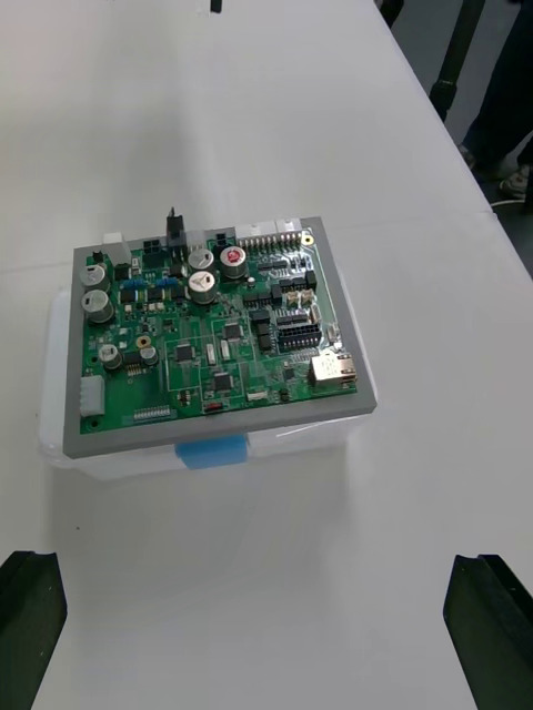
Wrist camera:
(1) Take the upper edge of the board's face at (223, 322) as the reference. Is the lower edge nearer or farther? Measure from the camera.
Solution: Nearer
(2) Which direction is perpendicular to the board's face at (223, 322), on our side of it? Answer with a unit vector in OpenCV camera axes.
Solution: x=-0.01, y=-0.45, z=-0.89
